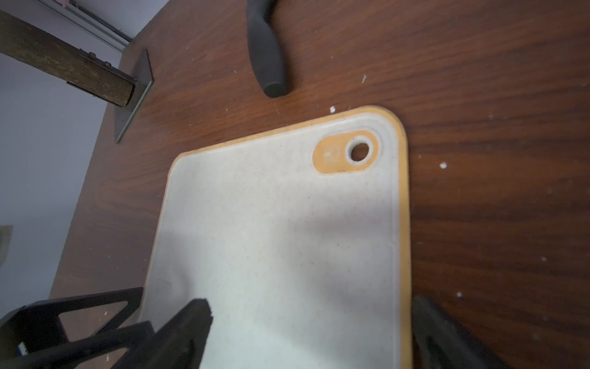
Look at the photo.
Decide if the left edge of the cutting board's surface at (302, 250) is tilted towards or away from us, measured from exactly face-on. Away.
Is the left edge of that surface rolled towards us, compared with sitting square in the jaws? No.
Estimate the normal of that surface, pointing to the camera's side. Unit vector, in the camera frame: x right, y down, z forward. [-0.55, -0.23, -0.80]
